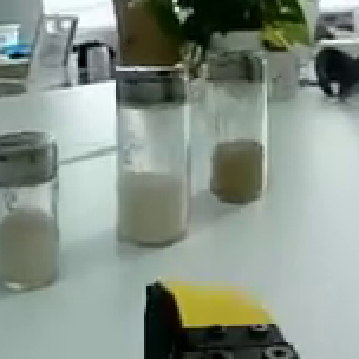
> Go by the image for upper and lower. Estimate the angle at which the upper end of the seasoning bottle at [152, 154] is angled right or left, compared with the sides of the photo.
left by 3 degrees
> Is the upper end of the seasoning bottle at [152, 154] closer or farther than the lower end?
closer
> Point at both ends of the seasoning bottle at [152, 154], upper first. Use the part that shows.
[144, 64] and [155, 245]
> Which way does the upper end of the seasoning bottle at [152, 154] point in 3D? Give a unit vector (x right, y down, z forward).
[-0.05, -0.95, -0.31]
